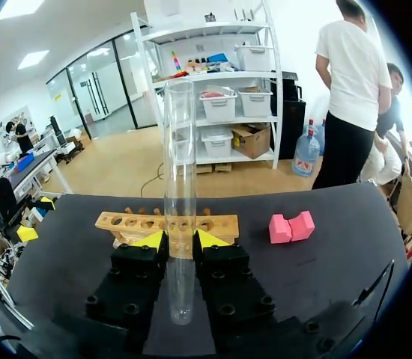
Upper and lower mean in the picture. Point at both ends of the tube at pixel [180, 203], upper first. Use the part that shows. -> [180, 78] and [182, 324]
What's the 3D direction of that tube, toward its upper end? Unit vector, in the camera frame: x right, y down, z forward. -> [-0.01, -1.00, 0.00]
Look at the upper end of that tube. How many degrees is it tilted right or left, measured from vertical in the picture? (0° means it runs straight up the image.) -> 0 deg
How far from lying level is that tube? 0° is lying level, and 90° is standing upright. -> 50 deg
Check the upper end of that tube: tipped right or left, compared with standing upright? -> right
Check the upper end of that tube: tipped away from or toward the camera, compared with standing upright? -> away
